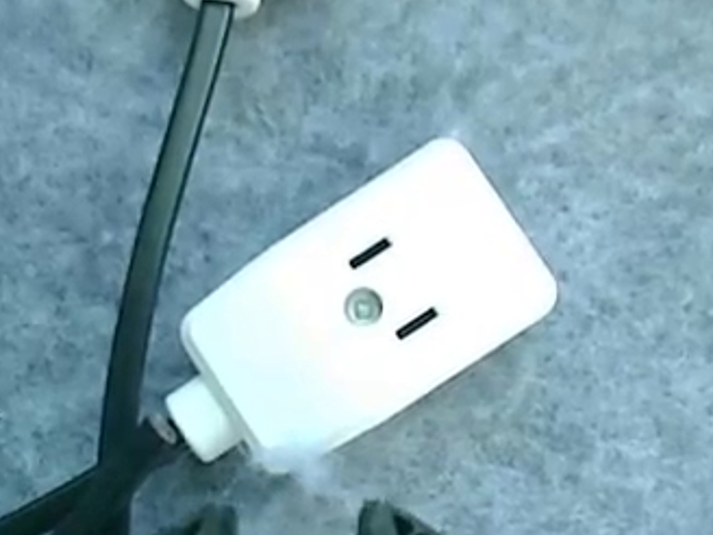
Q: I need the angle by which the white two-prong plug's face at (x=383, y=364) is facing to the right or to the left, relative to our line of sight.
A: 3 degrees right.
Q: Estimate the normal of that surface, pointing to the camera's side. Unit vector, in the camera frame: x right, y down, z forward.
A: [0.03, -0.17, -0.98]
